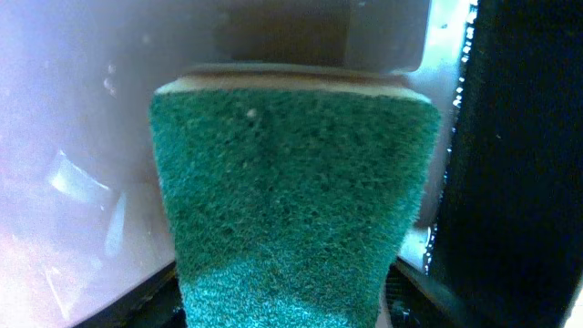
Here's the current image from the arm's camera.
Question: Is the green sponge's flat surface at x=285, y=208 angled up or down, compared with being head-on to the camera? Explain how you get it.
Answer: Normal (right, down, forward): (0.03, 0.39, -0.92)
Result: down

